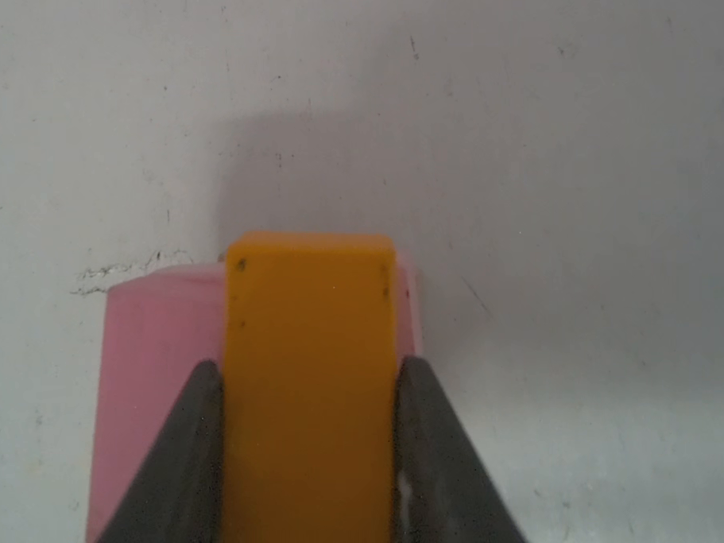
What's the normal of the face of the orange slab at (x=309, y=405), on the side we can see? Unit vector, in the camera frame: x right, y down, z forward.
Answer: x=0.03, y=0.11, z=-0.99
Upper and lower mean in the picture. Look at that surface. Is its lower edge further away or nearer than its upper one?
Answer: Further away
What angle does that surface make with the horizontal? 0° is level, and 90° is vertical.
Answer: 9°
